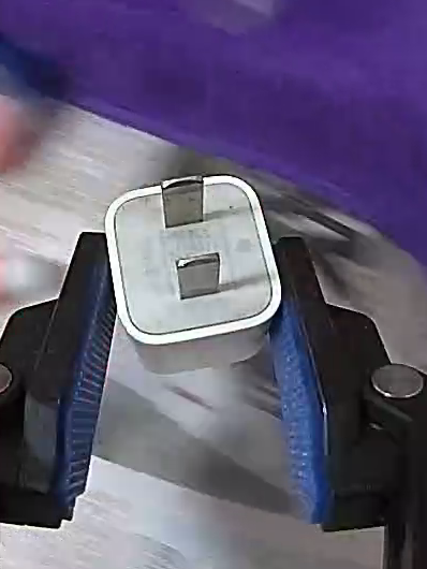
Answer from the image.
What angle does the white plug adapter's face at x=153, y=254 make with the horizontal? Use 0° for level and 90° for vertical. 6 degrees
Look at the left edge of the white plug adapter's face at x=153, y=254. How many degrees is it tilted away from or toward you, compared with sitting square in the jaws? 0 degrees
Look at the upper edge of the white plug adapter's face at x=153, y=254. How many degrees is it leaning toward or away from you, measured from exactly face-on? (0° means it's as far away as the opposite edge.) 16 degrees away
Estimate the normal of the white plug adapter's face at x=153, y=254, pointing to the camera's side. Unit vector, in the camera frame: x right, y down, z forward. (0.02, -0.23, -0.97)
